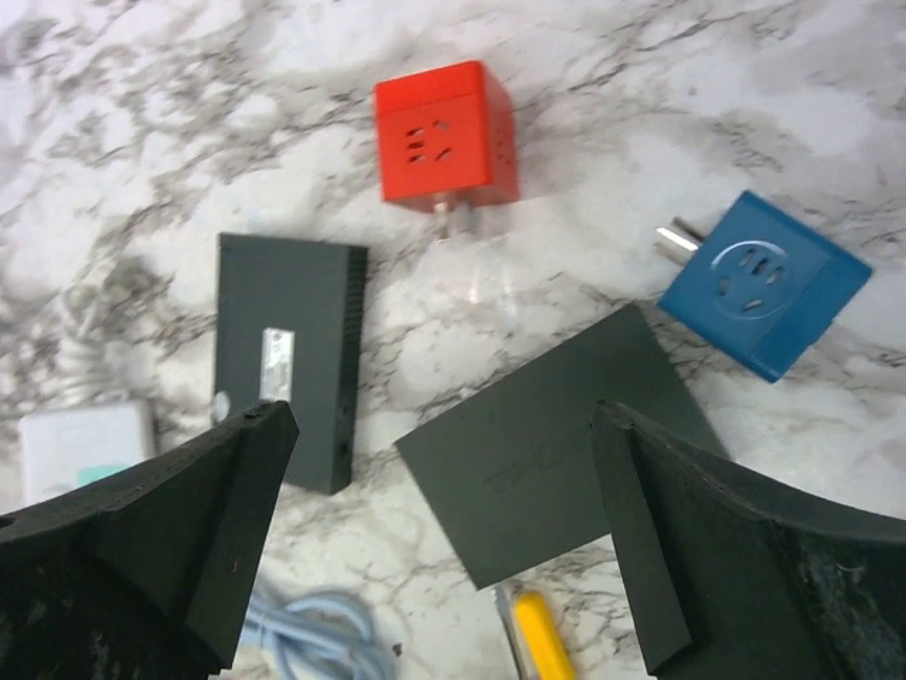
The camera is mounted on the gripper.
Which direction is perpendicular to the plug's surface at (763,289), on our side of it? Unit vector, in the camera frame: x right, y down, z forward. [-0.35, 0.12, -0.93]
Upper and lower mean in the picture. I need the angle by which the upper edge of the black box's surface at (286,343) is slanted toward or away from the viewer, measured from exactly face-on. 7° toward.
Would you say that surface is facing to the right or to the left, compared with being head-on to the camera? Left.
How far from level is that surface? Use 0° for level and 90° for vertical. 0°.
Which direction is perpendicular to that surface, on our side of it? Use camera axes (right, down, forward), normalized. [-0.36, 0.08, -0.93]
